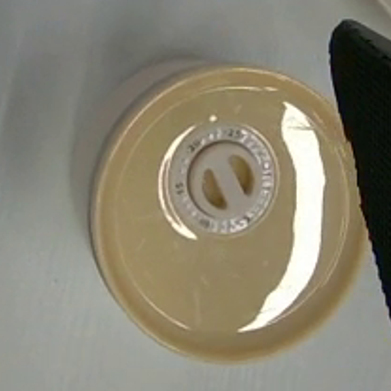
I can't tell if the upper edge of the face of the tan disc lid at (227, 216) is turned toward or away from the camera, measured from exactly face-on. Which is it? Toward the camera.
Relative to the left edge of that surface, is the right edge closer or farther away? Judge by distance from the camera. Farther away.
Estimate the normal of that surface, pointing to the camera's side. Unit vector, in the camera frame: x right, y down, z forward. (0.32, 0.19, -0.93)
